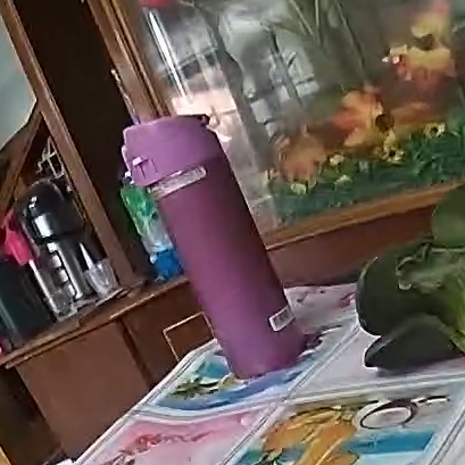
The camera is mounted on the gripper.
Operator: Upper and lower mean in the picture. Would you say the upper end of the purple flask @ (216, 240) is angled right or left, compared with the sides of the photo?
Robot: left
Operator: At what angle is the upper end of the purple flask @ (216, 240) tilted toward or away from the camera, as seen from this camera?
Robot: toward by 6 degrees
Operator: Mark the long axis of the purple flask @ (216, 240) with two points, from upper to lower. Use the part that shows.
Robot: (157, 113) and (276, 371)
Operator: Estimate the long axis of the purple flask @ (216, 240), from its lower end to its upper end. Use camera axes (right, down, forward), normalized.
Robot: (-0.41, -0.91, -0.09)
